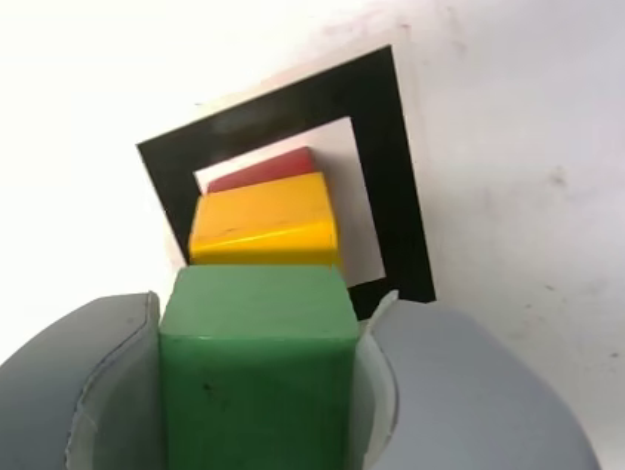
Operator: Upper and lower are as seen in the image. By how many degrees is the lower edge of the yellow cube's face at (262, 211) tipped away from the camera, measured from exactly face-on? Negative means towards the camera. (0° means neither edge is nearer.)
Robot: -70
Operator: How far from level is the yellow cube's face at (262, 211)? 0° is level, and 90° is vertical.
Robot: 89°.
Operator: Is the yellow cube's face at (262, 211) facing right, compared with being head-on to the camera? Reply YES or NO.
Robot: NO
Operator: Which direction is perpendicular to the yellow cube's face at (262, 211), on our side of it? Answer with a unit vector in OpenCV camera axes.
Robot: [-0.09, -0.92, -0.39]
